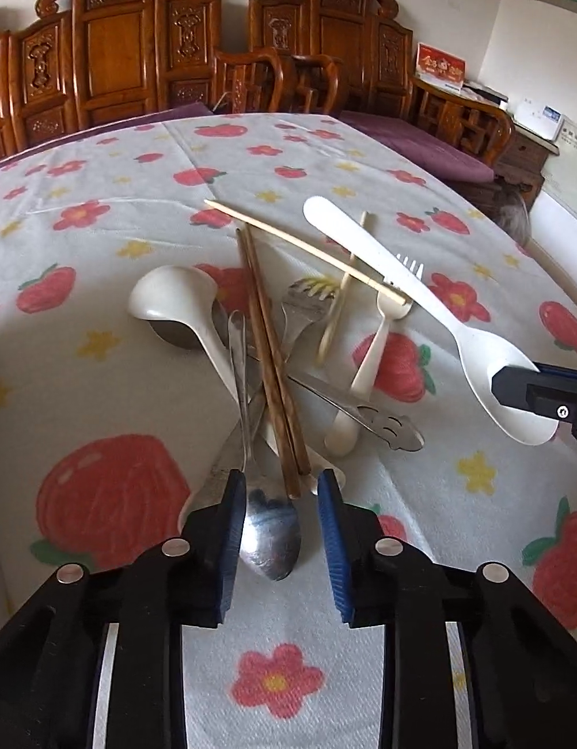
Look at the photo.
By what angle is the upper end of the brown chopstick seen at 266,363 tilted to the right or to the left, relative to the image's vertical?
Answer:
11 deg to the left
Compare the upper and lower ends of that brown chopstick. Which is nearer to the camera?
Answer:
the lower end
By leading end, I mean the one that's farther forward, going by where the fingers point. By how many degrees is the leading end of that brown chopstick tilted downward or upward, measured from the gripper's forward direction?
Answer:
38 deg upward
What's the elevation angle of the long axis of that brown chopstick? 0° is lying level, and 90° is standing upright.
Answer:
5 deg
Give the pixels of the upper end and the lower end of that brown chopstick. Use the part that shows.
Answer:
240,228 and 294,498
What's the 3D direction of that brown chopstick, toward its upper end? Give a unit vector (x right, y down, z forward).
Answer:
[-0.19, -0.76, 0.62]
